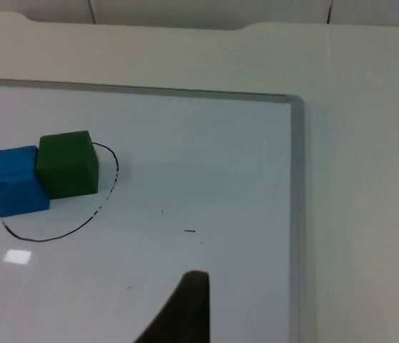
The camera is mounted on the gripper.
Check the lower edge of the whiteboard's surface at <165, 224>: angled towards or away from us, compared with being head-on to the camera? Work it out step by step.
Normal (right, down, forward): (-0.06, -0.67, -0.74)
Result: Towards us.
